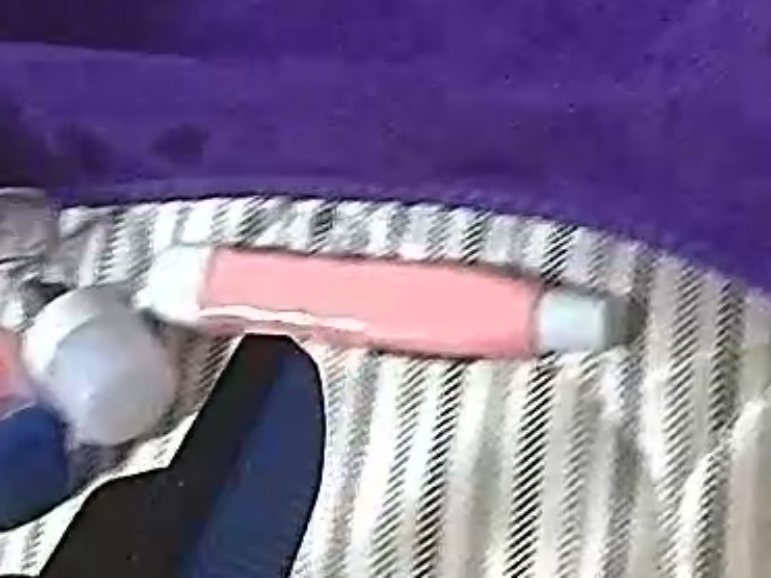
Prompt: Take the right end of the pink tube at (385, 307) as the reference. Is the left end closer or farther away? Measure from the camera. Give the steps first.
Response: Ends: left (141, 277); right (630, 329)
Axis, right to left (right, down, forward): x=-0.93, y=-0.09, z=0.35
Result: Farther away.

